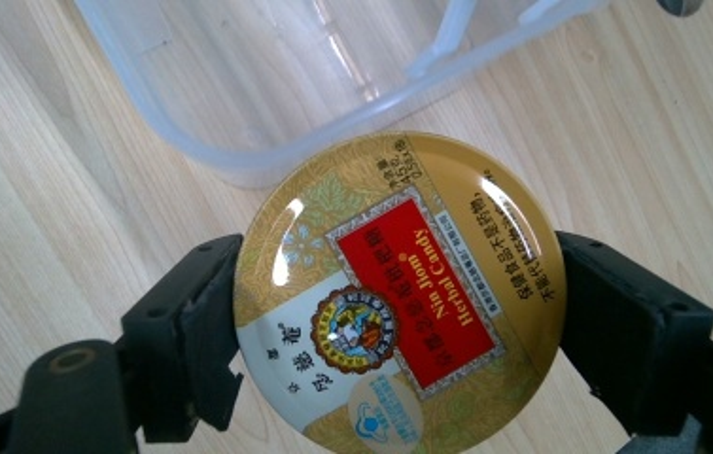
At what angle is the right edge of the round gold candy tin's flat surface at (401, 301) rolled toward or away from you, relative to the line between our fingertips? 2 deg away from me
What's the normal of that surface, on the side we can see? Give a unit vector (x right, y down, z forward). (0.02, 0.04, -1.00)
